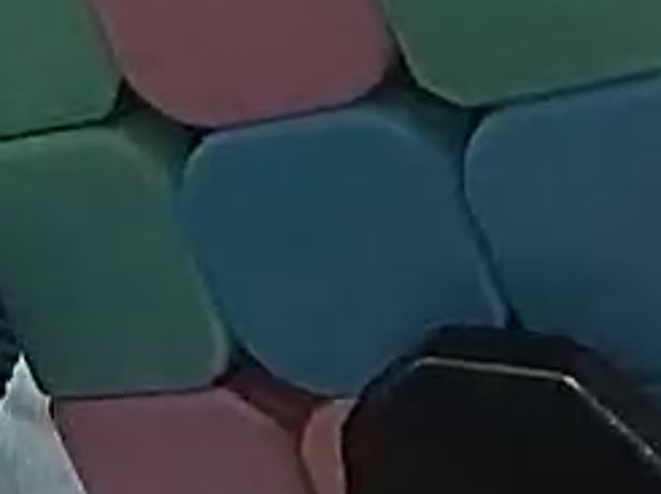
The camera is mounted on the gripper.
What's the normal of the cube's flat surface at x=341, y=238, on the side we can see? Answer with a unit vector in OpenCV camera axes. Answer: [-0.35, 0.49, -0.80]
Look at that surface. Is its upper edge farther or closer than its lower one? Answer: closer
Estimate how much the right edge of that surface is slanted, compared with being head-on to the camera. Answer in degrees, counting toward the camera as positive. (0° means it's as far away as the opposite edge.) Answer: 23
